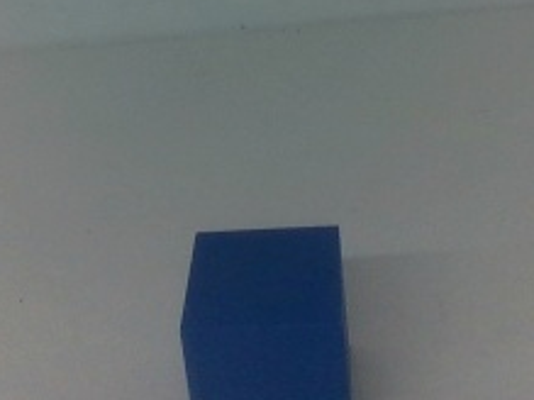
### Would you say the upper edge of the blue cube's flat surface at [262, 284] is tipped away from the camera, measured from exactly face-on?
yes

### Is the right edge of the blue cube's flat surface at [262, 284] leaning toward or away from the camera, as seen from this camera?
toward the camera

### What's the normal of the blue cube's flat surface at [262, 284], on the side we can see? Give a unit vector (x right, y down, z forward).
[-0.11, -0.81, -0.57]

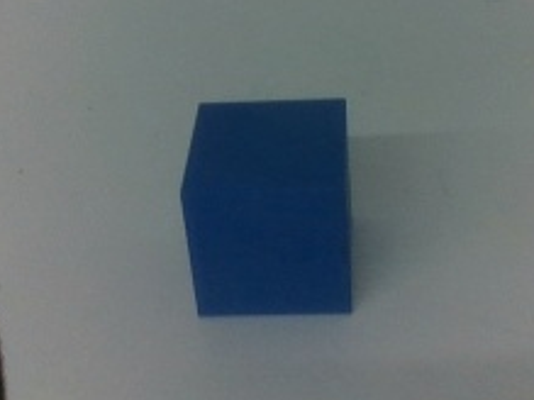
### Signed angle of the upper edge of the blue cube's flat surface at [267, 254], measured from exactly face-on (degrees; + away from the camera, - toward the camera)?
-39

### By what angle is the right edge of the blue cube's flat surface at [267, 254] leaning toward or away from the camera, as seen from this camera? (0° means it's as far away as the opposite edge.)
toward the camera by 2°

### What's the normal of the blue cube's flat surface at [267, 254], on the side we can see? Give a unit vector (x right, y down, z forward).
[-0.03, 0.59, -0.81]

